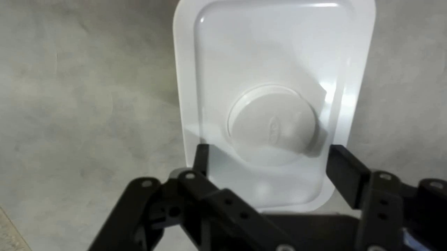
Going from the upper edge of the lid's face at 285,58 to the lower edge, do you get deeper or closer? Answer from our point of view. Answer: Deeper.
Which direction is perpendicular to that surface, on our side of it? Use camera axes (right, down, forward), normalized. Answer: [0.05, 0.44, -0.90]
